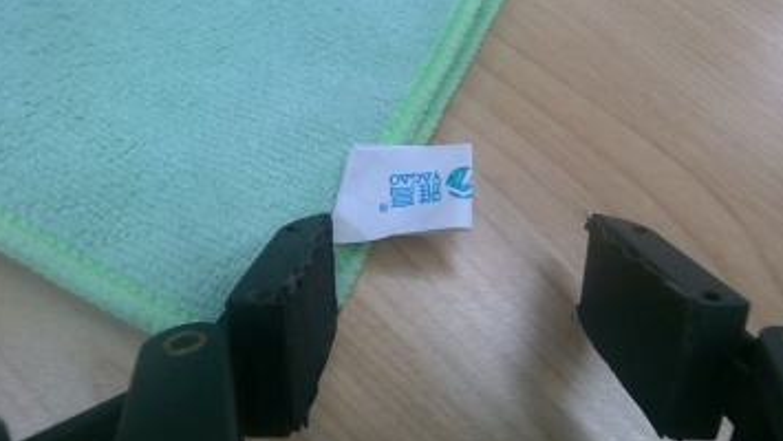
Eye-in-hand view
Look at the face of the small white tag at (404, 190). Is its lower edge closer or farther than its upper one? Closer
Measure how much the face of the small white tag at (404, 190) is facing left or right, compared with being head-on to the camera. Left by 10 deg
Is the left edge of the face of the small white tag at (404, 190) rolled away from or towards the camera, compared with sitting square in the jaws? Away
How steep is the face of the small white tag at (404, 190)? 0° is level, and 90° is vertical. 15 deg
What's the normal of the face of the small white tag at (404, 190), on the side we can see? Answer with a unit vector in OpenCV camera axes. [-0.19, -0.19, -0.96]
